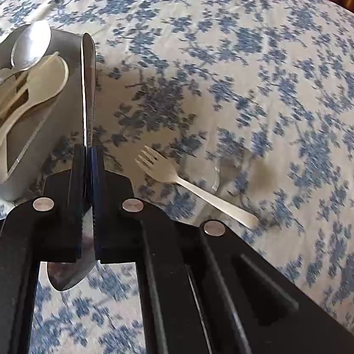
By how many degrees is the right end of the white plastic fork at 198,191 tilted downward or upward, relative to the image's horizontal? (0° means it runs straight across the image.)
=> downward by 30 degrees
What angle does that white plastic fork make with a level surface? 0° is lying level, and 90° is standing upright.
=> 1 degree
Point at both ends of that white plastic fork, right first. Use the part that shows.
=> 258,225 and 138,155
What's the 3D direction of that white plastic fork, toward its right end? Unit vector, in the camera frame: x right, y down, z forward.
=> [0.85, 0.52, 0.01]
